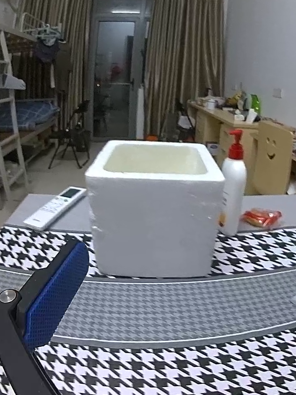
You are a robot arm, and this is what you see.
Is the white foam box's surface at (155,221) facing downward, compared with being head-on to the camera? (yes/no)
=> Yes
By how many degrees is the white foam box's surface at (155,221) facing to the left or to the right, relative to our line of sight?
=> 1 degree to the left
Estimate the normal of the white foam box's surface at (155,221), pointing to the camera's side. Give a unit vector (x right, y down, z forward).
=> x=-0.04, y=0.45, z=-0.89
